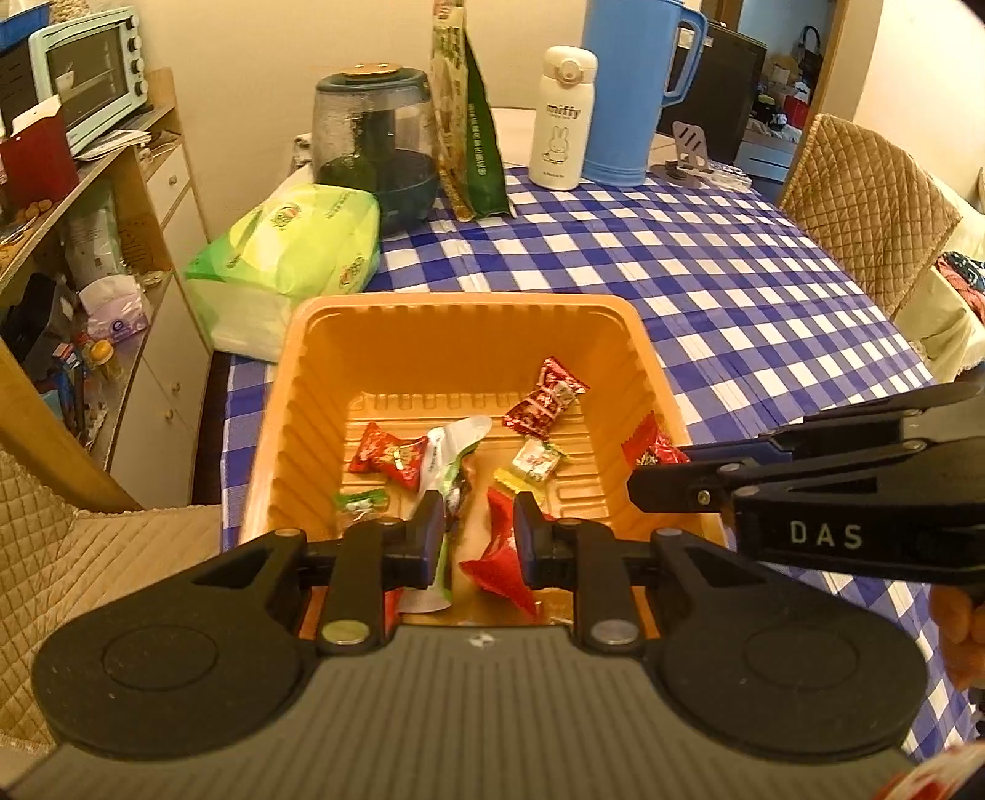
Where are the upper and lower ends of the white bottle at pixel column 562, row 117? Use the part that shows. column 572, row 46 and column 552, row 189
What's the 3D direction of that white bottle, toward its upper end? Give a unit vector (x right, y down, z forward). x=0.07, y=-0.63, z=-0.77
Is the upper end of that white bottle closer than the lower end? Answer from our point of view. yes
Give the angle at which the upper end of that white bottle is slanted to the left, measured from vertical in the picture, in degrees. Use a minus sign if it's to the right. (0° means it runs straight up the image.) -8
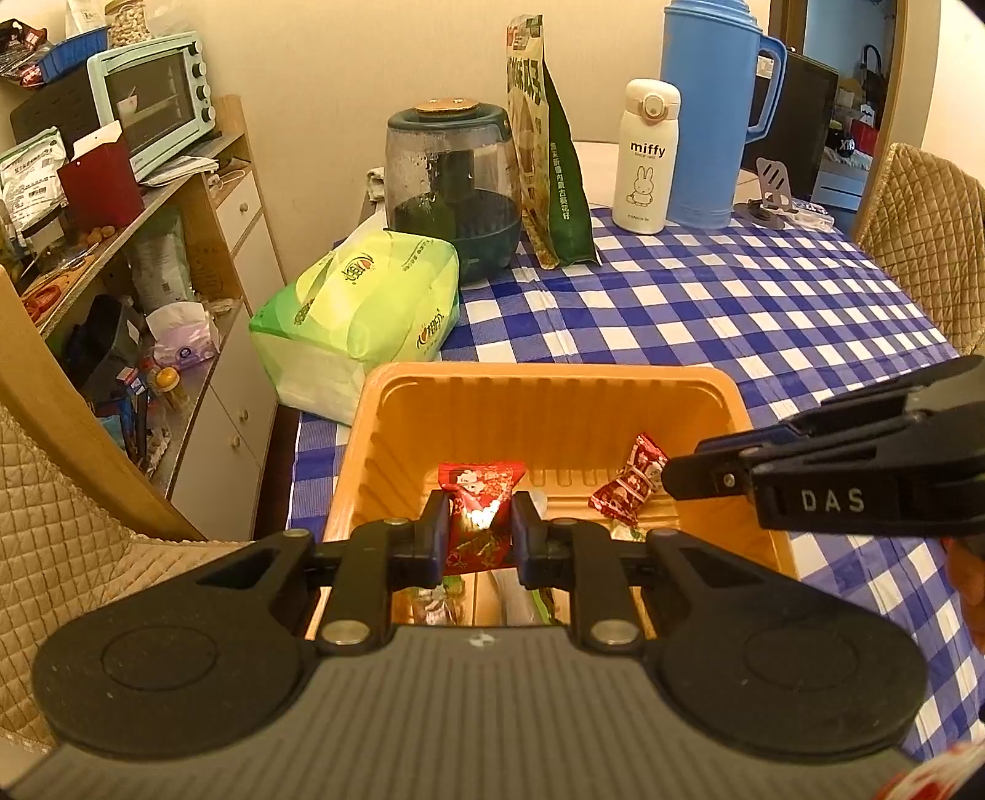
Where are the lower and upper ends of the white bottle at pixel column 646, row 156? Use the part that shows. column 637, row 233 and column 651, row 79
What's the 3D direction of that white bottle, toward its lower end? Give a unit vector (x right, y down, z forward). x=0.05, y=0.67, z=0.74
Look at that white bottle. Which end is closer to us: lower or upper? upper
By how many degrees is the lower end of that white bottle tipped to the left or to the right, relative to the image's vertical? 5° left
